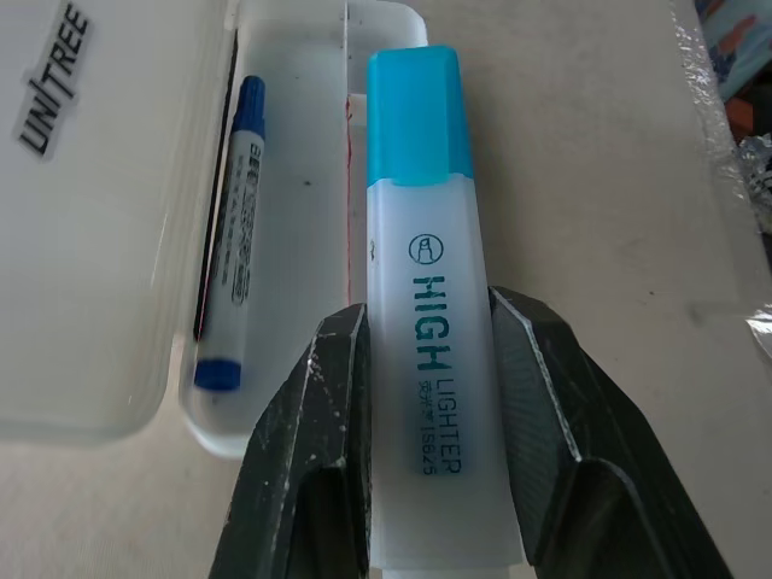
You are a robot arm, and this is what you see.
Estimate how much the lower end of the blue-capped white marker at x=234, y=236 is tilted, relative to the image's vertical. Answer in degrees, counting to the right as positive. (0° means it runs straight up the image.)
-7
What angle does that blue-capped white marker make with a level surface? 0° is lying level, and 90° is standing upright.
1 degree.
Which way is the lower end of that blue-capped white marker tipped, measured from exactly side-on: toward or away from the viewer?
Toward the viewer.
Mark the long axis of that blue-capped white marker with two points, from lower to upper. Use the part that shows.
x=217, y=390 and x=254, y=76
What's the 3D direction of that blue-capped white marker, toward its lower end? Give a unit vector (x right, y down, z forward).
(0.03, 0.91, -0.41)
